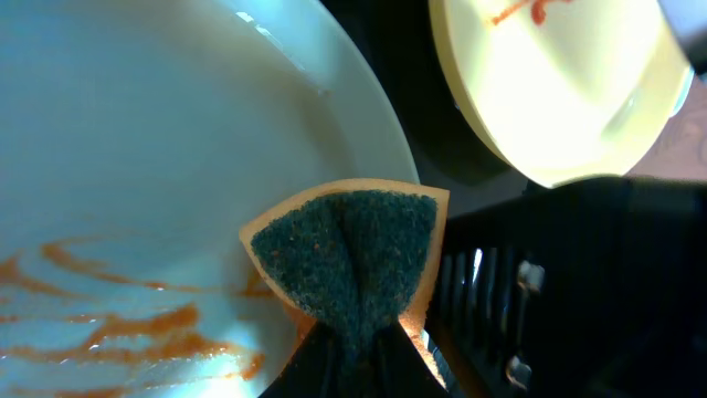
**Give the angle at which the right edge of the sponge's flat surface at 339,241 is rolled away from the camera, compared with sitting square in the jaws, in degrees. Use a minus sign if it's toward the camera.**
5

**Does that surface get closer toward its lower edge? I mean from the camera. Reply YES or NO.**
YES

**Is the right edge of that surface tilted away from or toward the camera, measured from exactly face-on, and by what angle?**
3° away

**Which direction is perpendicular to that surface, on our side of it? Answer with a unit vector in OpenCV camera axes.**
x=0.08, y=-0.37, z=-0.93

